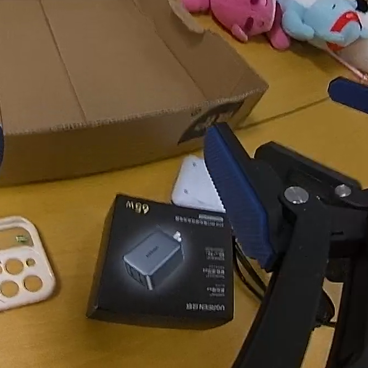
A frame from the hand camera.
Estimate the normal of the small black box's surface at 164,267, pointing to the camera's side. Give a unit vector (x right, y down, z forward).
[0.35, -0.53, -0.77]
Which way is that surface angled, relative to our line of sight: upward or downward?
Up
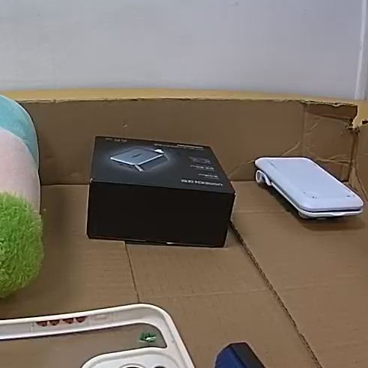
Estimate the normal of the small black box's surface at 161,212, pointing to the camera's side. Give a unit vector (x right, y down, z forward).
[0.13, 0.34, -0.93]
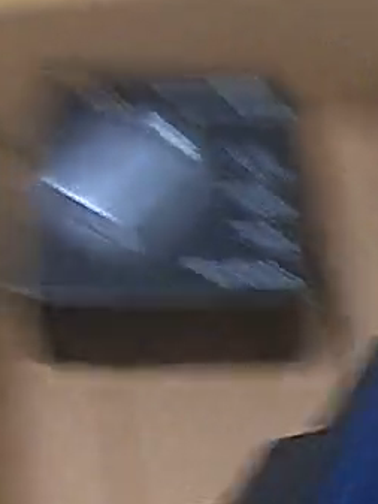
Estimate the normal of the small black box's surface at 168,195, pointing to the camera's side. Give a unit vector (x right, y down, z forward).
[-0.02, -0.56, -0.83]
